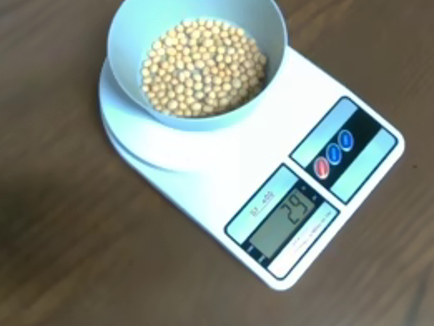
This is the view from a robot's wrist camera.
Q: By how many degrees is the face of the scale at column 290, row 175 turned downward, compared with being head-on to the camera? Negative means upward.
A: -16
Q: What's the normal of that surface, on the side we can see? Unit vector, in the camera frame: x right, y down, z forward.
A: (0.02, -0.30, -0.95)
